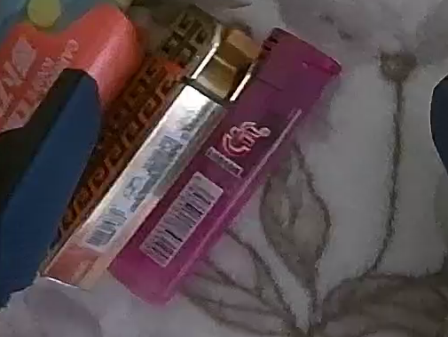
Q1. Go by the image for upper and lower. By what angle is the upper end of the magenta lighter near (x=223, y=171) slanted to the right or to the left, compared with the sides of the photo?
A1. Right by 34°

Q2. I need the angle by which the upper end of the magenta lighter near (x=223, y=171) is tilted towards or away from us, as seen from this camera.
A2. Towards by 10°

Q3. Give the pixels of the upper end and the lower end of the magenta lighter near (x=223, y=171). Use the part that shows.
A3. (x=307, y=42) and (x=136, y=295)

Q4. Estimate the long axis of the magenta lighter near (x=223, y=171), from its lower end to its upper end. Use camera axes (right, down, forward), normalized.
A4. (0.54, -0.83, -0.15)

